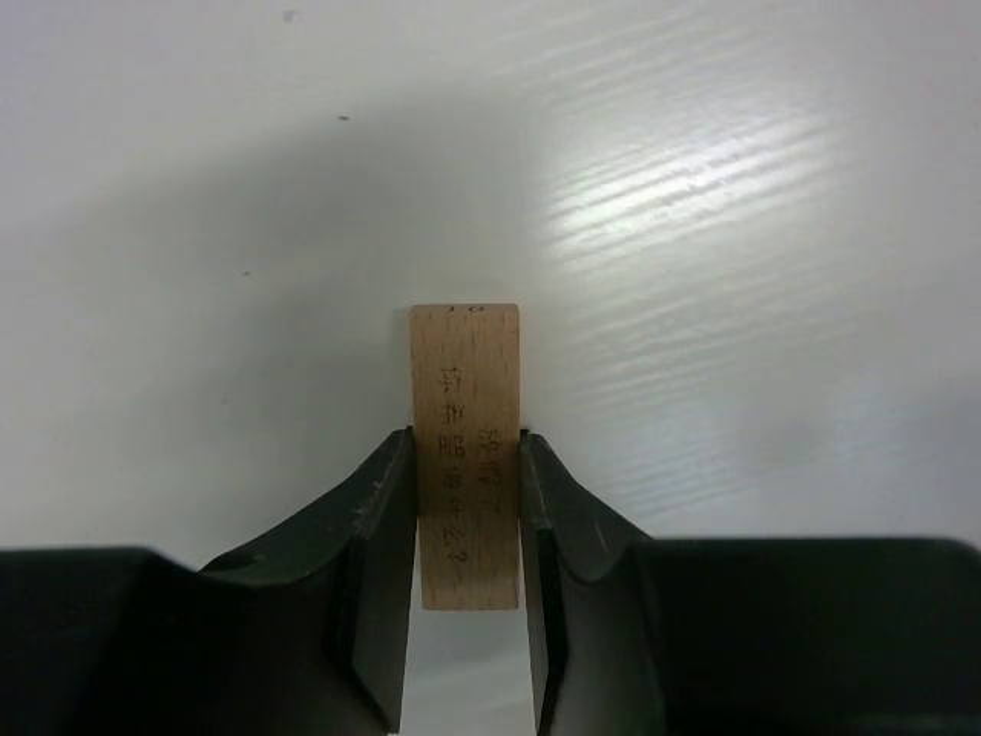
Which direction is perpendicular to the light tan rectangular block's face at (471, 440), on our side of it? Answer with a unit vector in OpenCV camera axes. x=0.04, y=0.21, z=-0.98
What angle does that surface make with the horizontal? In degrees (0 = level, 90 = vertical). 3 deg.
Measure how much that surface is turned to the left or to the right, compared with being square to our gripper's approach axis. 3 deg to the right.
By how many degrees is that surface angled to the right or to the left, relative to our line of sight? 1 deg to the right.
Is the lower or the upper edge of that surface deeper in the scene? The lower edge.
